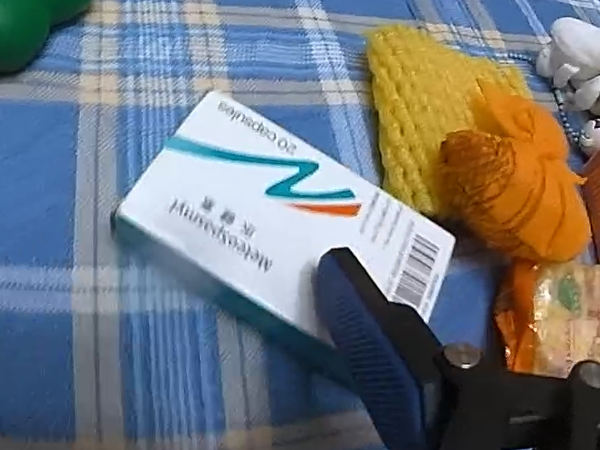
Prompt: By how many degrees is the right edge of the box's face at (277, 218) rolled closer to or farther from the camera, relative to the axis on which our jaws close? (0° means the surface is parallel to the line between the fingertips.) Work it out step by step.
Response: Normal (right, down, forward): [0.34, -0.35, -0.87]
Line between the fingertips: [0.95, -0.03, 0.31]
Result: Farther by 4 deg

